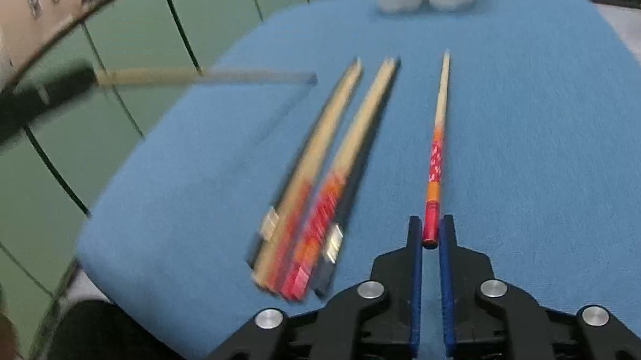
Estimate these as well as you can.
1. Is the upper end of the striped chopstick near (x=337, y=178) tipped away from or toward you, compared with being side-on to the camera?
away from me
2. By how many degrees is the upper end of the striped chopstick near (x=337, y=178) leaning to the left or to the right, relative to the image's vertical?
to the right by 23°
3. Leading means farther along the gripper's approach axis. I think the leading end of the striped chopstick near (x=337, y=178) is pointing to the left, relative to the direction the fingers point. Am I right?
no
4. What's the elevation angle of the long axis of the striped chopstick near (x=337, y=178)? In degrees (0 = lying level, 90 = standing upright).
0°
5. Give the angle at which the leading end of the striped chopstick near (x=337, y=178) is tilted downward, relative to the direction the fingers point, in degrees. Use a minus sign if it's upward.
-28
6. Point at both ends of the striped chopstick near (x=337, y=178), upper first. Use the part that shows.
(x=393, y=57) and (x=290, y=300)
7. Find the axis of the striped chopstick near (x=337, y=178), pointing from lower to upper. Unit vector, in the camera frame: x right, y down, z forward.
(0.35, -0.75, 0.57)
